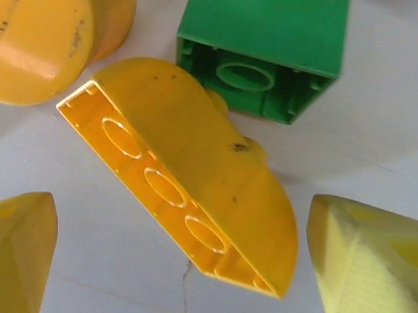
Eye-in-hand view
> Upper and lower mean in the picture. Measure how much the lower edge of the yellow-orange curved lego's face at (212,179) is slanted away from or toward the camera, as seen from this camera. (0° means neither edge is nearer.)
Toward by 6°.
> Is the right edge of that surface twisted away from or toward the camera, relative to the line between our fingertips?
Away.
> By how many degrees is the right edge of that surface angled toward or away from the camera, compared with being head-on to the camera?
Away by 39°.
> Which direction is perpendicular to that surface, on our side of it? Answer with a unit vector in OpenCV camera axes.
x=0.62, y=-0.13, z=-0.77
